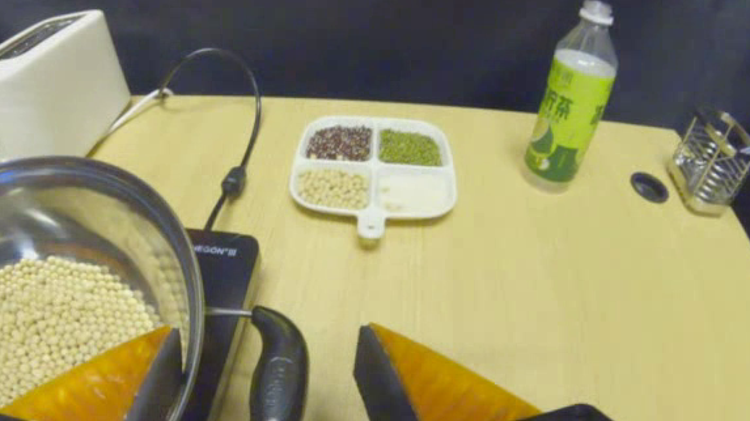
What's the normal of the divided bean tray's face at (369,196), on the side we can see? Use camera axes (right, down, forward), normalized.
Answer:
x=0.10, y=-0.64, z=-0.76
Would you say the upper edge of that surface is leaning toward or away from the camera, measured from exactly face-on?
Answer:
away
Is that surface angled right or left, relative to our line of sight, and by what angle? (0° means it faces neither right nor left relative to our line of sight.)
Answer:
right by 7°
